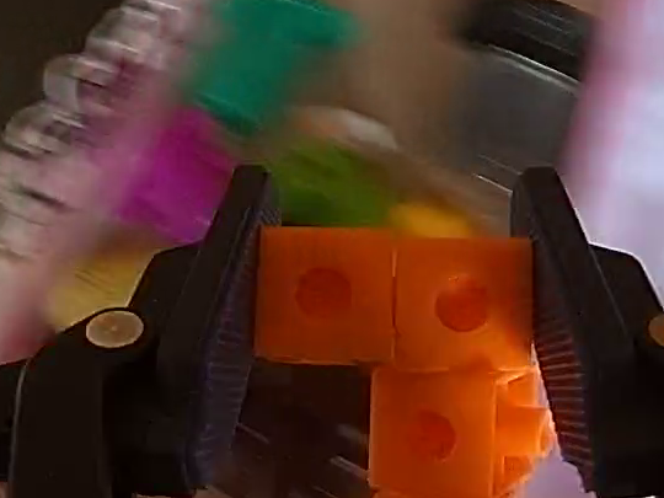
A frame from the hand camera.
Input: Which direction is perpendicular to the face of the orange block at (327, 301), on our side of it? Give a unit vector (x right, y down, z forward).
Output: (-0.27, -0.13, -0.95)
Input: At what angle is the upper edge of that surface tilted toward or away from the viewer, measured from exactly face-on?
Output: 4 deg away.
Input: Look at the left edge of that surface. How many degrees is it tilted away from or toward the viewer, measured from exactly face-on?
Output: 16 deg away.
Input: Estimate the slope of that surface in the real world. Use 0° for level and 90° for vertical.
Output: 16 deg.
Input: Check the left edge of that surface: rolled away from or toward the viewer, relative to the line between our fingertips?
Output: Away.
